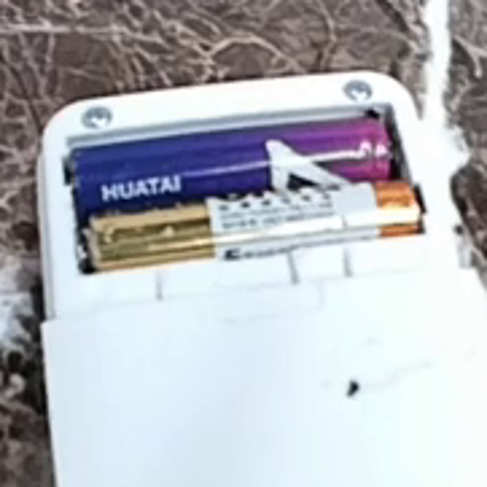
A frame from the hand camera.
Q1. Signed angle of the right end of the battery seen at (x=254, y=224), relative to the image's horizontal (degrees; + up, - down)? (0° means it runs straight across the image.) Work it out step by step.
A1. Ends: right (x=420, y=206); left (x=88, y=247)
Result: 7

